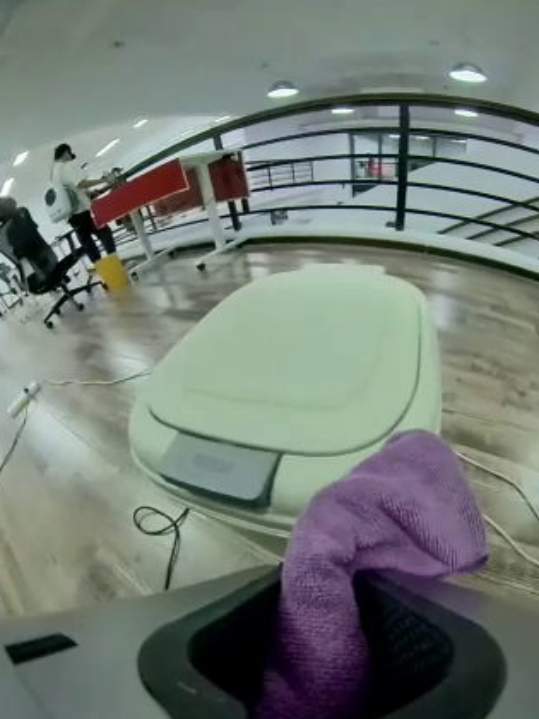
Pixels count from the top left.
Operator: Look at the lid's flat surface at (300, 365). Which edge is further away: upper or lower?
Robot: upper
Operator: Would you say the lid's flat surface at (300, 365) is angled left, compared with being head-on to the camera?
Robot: yes
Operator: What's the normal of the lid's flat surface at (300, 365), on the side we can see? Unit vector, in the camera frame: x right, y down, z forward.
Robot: x=-0.21, y=-0.79, z=-0.57
